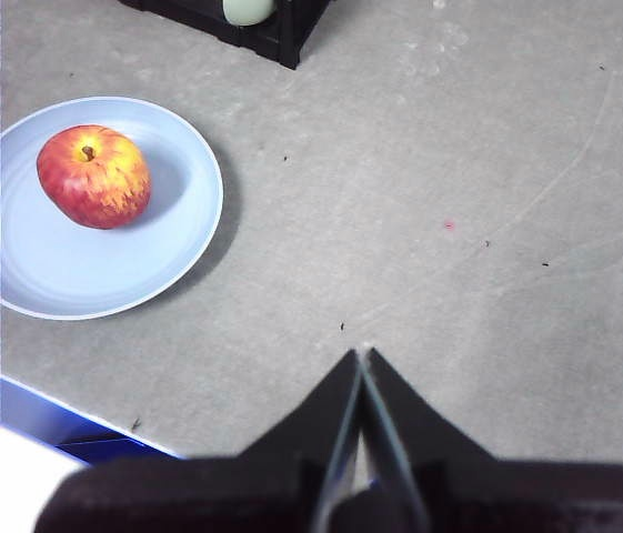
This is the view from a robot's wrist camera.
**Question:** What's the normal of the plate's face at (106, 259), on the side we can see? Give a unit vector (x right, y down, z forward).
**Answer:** (0.01, -0.38, -0.93)

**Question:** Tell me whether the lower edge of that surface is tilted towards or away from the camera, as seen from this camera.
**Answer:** towards the camera

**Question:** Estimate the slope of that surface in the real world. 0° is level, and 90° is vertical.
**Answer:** 1 degree

